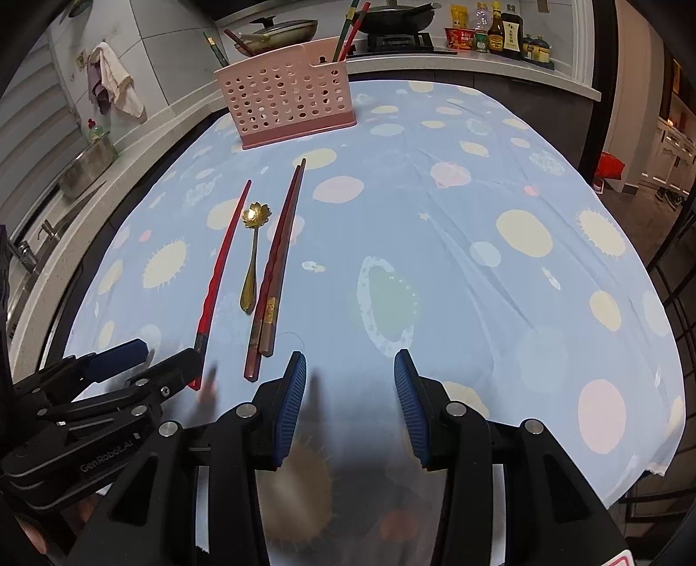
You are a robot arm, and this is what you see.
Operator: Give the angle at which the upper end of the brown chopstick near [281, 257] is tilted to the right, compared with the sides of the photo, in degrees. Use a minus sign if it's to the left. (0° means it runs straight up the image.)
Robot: 11
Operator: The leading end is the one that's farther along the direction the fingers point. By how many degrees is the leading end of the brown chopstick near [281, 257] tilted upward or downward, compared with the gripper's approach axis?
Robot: Up by 40°.
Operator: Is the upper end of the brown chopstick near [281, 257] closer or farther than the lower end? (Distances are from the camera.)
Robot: Farther.
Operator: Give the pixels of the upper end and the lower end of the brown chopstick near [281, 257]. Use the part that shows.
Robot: [304, 159] and [265, 356]
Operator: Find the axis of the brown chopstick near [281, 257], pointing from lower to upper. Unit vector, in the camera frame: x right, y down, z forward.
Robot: x=-0.01, y=-0.79, z=0.61
